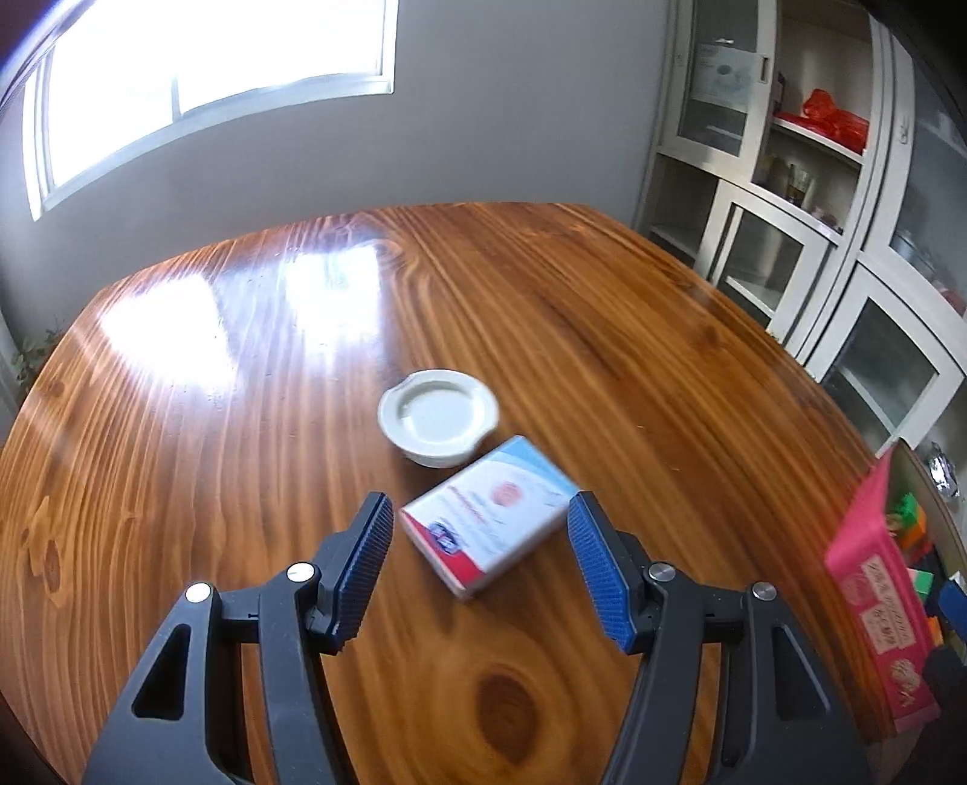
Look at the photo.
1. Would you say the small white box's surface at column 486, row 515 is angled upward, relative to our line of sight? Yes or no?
Yes.
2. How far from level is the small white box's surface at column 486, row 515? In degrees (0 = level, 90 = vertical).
1 degree.
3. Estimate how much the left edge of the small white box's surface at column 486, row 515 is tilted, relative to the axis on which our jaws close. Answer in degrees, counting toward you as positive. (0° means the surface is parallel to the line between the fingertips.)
2
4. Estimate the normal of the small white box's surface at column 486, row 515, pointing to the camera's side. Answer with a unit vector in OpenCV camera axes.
[0.06, -0.72, -0.70]
